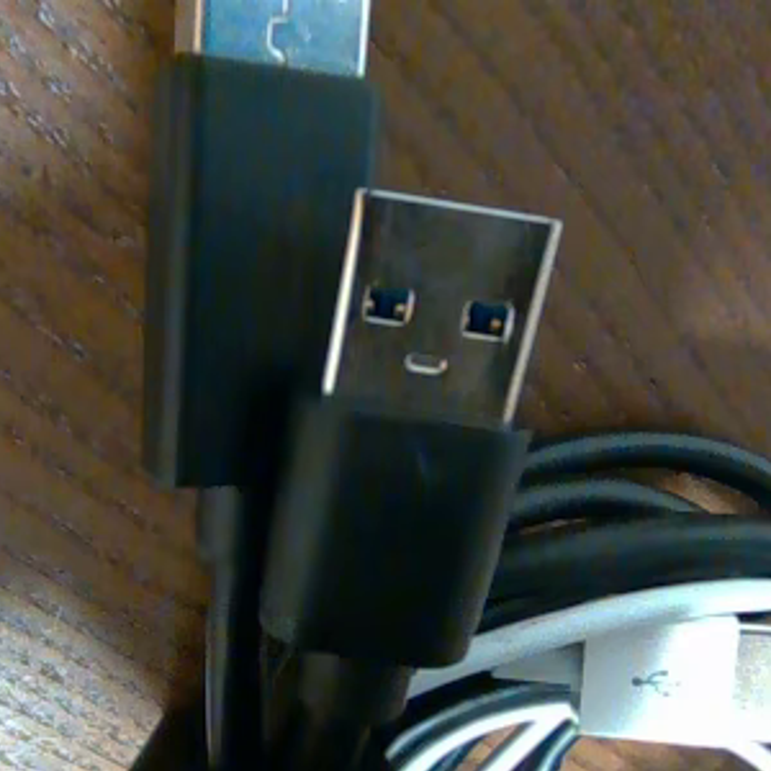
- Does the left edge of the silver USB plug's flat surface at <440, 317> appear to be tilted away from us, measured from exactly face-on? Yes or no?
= no
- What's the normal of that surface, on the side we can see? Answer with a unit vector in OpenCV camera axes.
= [0.17, 0.17, -0.97]
